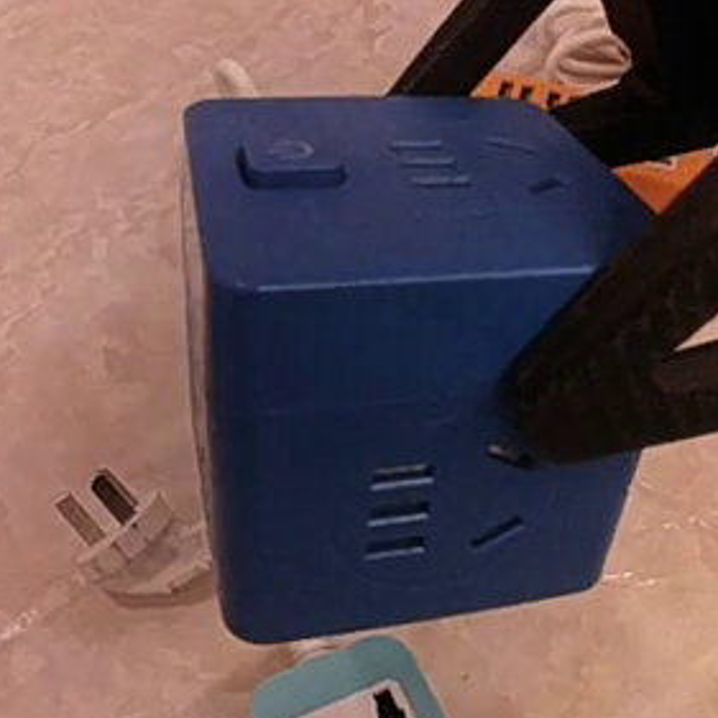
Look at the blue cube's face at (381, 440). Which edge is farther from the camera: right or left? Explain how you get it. Normal (right, down, forward): (0.18, 0.49, -0.85)
Result: Right.
